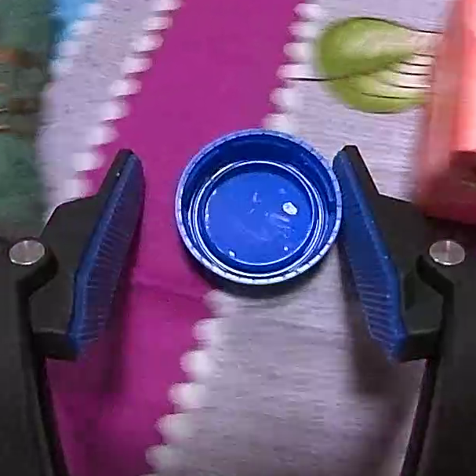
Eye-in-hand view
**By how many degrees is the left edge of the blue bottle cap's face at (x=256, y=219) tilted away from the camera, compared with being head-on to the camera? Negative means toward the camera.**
3

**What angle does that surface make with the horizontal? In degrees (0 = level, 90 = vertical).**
7 degrees.

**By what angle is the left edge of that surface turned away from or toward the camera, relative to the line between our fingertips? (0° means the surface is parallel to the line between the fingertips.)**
6 degrees away.

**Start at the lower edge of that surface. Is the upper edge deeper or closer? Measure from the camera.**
Deeper.

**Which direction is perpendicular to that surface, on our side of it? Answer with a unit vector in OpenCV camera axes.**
x=-0.09, y=-0.16, z=-0.98

